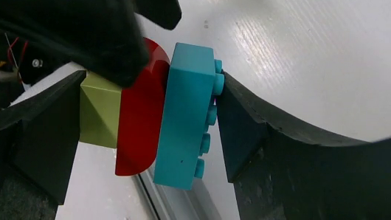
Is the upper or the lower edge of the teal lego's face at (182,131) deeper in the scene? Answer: lower
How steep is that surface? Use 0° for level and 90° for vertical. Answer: 24 degrees
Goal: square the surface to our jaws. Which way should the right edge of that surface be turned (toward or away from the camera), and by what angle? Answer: turn it away from the camera by 7 degrees
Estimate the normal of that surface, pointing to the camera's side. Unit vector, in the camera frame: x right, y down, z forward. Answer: [-0.02, 0.40, -0.91]
